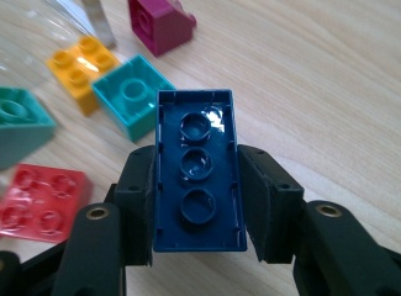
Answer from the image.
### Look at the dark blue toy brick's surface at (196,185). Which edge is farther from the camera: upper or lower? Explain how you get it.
Normal (right, down, forward): [0.09, -0.40, -0.91]
Result: The upper edge.

